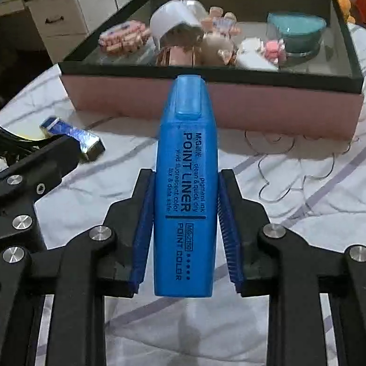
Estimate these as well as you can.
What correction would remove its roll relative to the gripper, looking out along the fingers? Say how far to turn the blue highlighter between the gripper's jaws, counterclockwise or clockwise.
0°

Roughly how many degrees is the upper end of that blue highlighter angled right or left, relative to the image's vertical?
0°

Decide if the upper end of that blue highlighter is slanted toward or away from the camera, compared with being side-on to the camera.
away from the camera

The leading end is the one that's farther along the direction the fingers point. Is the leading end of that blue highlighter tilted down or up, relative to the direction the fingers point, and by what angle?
47° up

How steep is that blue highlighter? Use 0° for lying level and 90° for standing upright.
23°

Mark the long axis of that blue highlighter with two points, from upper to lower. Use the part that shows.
(186, 75) and (185, 297)

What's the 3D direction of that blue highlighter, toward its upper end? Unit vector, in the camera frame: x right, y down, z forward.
[0.01, -0.97, 0.22]

